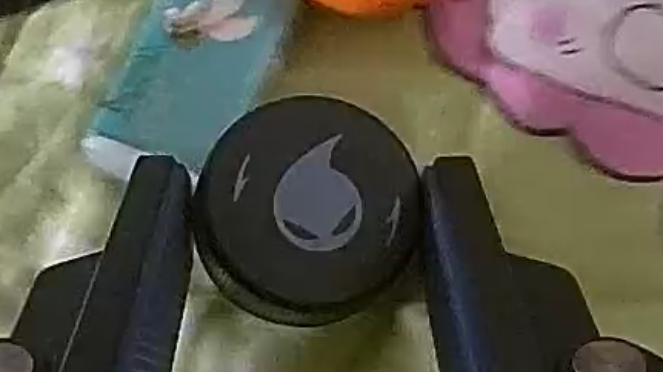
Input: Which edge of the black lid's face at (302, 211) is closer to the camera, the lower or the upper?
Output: The lower edge.
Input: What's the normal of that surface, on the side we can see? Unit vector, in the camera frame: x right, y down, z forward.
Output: (0.01, -0.21, -0.98)
